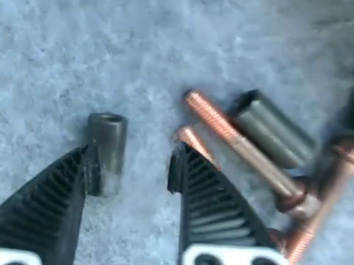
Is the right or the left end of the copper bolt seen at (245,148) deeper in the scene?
Right
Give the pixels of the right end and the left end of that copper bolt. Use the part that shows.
(313,214) and (187,93)
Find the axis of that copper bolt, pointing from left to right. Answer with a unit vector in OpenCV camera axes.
x=0.70, y=0.68, z=0.20
